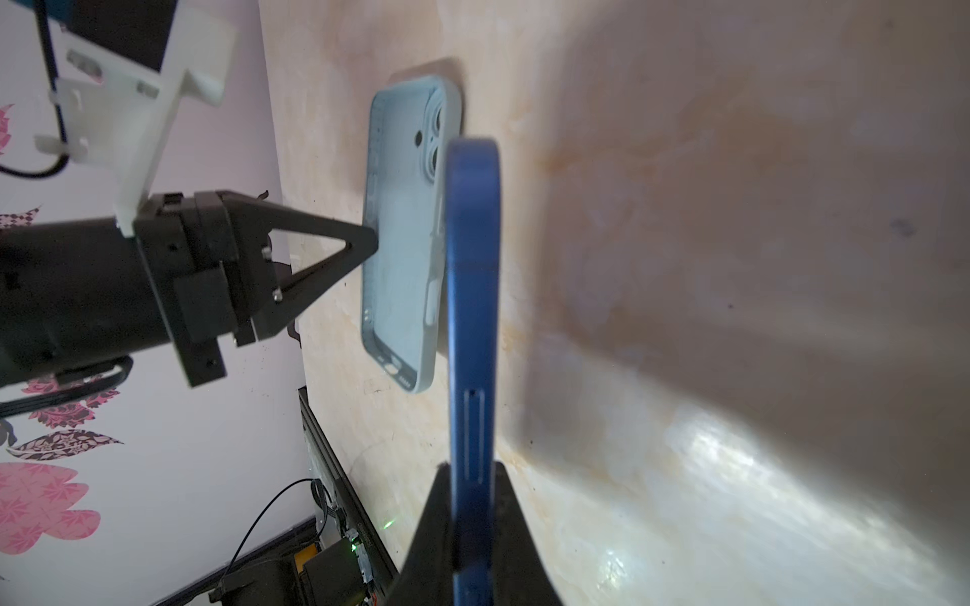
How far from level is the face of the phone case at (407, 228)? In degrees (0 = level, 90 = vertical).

5°

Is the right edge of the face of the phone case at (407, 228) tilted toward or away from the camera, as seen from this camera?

toward

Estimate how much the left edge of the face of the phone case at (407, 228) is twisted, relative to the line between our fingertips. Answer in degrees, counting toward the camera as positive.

-49

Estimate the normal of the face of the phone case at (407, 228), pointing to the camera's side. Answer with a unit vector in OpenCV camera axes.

[-0.72, 0.14, -0.68]

